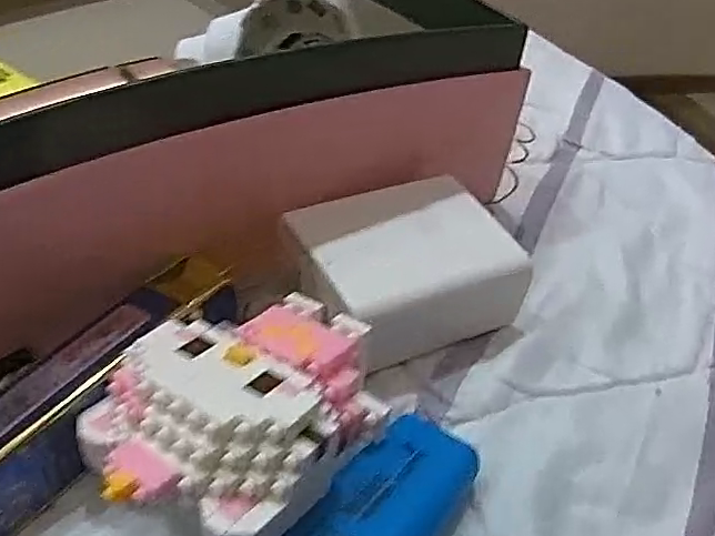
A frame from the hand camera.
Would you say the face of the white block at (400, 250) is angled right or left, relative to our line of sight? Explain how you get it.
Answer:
Normal (right, down, forward): [0.12, -0.73, -0.67]
Result: right
